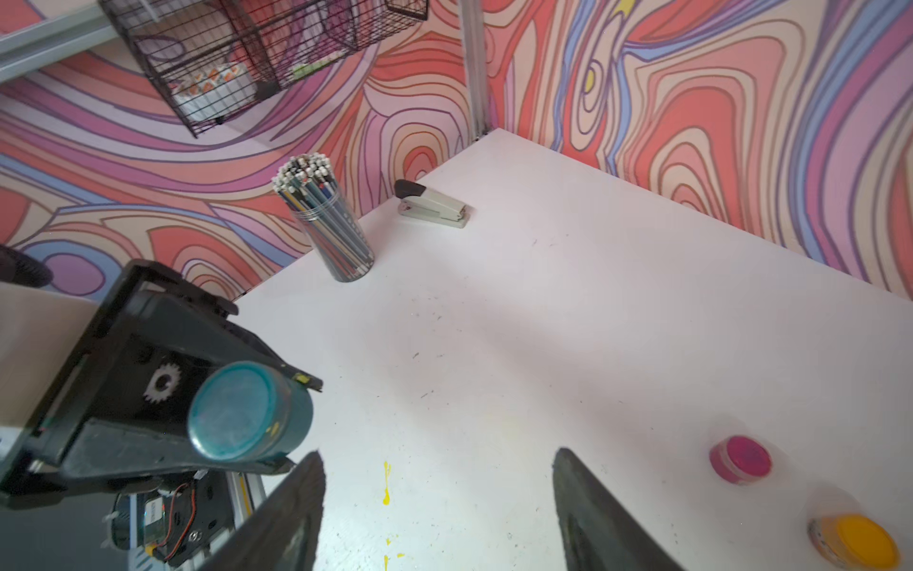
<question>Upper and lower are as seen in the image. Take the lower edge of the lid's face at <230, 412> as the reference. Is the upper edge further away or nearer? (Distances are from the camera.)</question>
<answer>Further away.</answer>
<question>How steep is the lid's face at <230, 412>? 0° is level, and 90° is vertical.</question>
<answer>15 degrees.</answer>
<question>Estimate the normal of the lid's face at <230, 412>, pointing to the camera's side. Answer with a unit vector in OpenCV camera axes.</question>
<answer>x=-0.06, y=-0.43, z=-0.90</answer>
